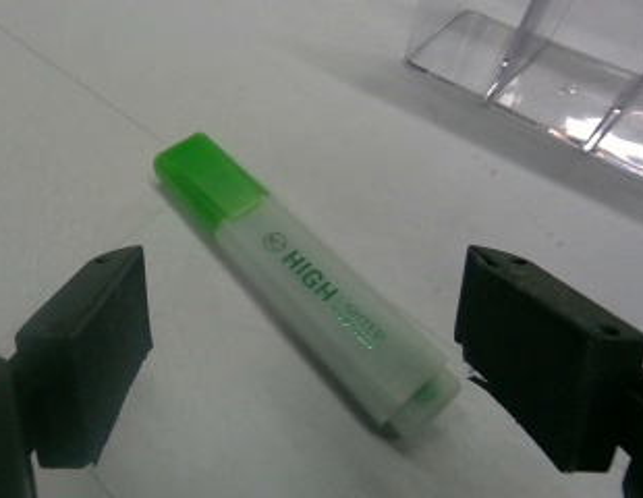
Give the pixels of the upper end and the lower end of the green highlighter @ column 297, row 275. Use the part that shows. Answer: column 170, row 143 and column 435, row 418
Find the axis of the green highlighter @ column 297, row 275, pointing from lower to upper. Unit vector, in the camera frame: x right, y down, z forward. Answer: (-0.67, -0.66, 0.34)
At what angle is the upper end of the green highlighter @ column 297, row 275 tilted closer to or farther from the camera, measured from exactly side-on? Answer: 23 degrees farther.
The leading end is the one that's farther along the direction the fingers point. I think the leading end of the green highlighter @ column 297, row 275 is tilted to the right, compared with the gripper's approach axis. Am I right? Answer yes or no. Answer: No.
